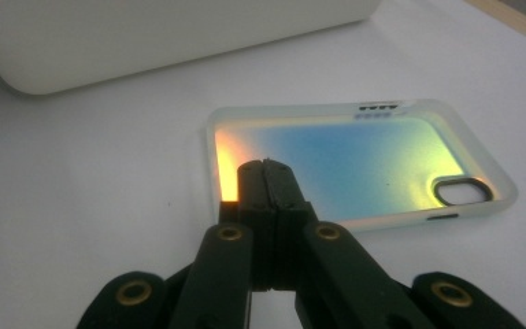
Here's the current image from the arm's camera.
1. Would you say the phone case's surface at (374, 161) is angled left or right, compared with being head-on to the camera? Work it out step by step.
Normal (right, down, forward): x=0.15, y=-0.55, z=-0.82
Result: right
